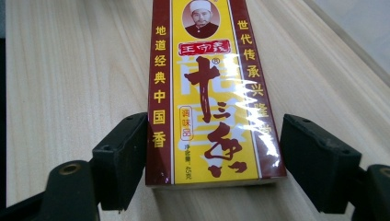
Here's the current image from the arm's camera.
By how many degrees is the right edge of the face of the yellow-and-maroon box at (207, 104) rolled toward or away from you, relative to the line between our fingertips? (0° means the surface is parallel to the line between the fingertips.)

3° toward me.

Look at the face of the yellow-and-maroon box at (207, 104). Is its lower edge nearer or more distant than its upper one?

Nearer.

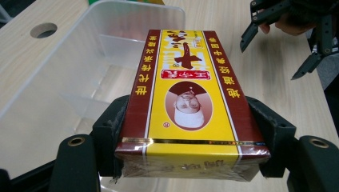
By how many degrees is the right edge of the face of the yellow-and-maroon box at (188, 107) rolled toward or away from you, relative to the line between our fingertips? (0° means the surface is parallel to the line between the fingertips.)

1° away from me.

